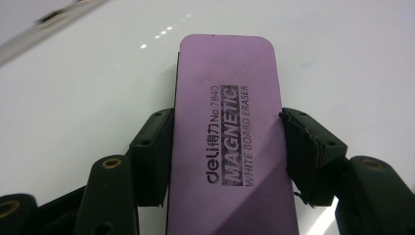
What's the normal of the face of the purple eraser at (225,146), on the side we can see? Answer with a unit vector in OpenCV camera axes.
x=0.06, y=-0.38, z=-0.92
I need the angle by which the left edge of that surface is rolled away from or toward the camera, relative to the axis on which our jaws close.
3 degrees toward the camera
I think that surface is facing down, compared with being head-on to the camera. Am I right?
nope
